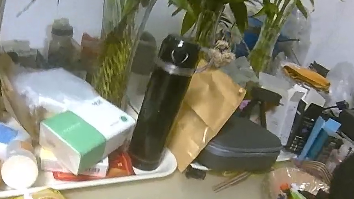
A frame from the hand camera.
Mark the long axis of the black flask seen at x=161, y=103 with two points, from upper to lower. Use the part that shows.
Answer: x=183, y=37 and x=139, y=169
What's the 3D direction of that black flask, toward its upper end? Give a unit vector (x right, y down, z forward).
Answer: (0.32, -0.88, -0.34)
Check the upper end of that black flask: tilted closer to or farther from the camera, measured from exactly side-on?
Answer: Closer to the camera.
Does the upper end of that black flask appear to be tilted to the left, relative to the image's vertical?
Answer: No.
